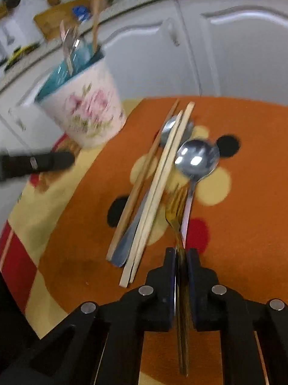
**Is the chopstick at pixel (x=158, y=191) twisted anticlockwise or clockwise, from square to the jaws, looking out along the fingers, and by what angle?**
Clockwise by 17°

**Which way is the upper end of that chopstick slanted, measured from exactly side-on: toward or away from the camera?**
Away

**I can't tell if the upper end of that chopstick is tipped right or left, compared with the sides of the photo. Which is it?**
Right

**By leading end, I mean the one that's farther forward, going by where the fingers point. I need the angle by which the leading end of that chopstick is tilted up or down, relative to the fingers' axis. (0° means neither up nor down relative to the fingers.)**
Up by 55°

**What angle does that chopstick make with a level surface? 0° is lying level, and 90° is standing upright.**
5°

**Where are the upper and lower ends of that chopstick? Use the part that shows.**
(x=189, y=101) and (x=131, y=282)

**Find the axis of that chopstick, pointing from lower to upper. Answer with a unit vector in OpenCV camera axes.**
x=0.31, y=-0.88, z=0.35

